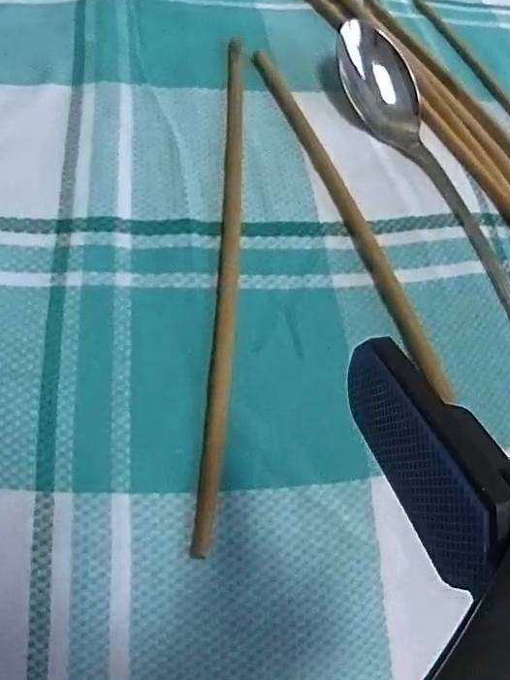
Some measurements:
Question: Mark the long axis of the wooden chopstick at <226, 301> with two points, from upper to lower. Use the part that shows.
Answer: <235, 40> and <199, 558>

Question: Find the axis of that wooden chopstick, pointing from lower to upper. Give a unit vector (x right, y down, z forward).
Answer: x=0.03, y=-0.89, z=0.45

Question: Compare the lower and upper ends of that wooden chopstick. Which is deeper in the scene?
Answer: the upper end

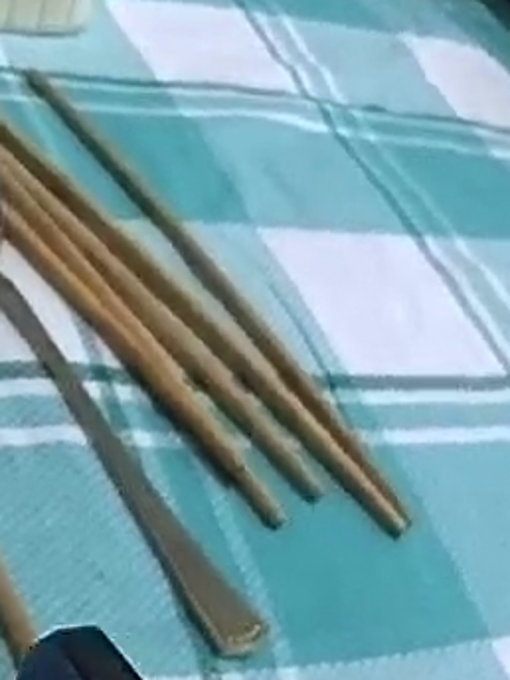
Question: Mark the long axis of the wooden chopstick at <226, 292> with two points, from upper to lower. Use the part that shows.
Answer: <26, 67> and <406, 530>

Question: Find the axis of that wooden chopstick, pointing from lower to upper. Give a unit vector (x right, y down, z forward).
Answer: x=-0.56, y=-0.65, z=0.52

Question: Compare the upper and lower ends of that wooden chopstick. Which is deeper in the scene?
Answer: the upper end

